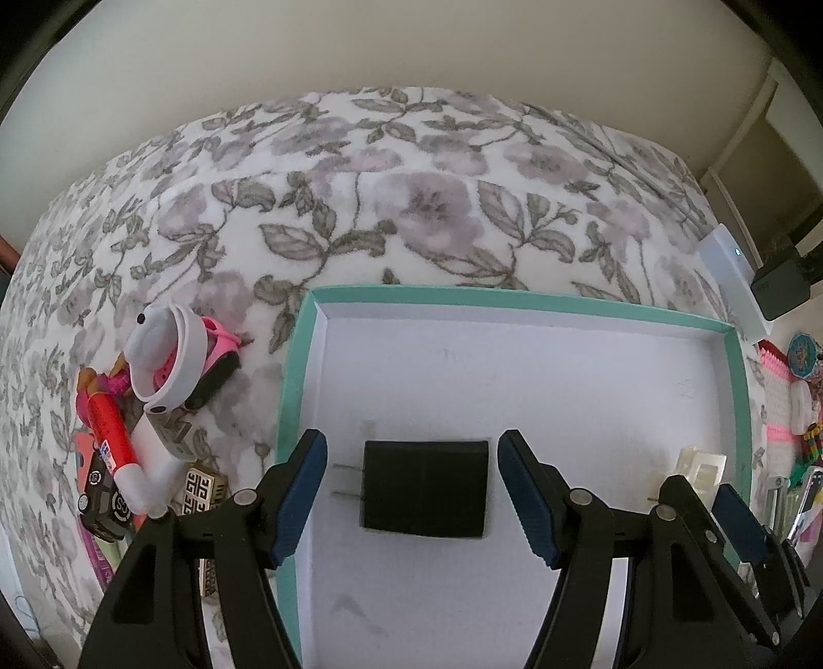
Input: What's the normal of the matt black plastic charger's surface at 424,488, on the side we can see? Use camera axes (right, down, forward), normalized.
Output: [-0.34, -0.38, -0.86]
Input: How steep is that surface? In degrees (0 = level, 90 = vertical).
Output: 20°
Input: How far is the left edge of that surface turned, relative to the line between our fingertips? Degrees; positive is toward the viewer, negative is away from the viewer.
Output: -21
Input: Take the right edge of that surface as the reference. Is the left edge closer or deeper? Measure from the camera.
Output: deeper
